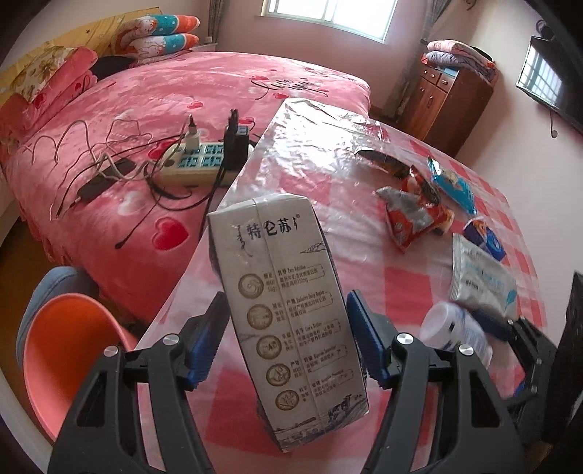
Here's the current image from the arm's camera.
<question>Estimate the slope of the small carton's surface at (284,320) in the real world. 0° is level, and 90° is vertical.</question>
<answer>21°.</answer>
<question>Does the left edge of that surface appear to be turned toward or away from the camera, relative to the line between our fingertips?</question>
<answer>Toward the camera.</answer>
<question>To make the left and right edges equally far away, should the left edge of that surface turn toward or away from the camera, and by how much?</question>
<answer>Turn it 16° away from the camera.</answer>
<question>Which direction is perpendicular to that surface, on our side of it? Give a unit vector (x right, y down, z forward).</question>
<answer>[0.30, -0.27, -0.91]</answer>
